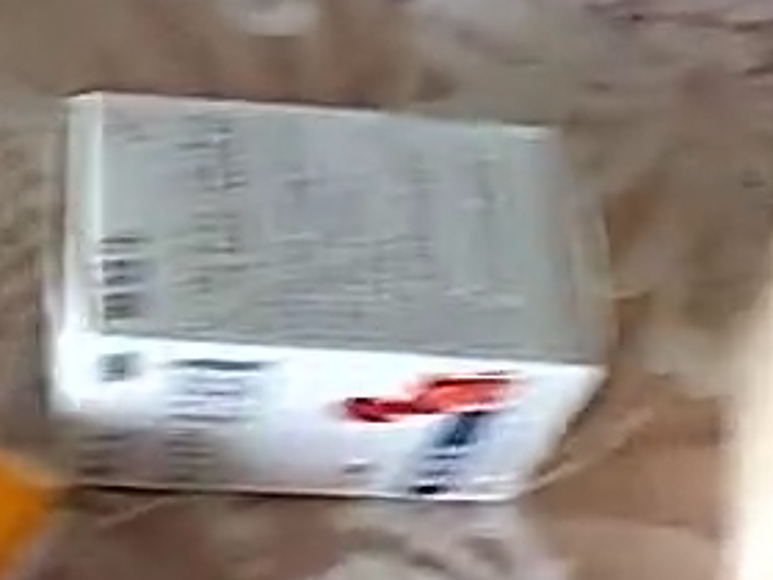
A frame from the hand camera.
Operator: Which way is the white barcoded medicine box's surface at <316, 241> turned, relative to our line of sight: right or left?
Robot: right
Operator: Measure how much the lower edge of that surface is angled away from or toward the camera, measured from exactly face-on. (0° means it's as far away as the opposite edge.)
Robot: 34° toward
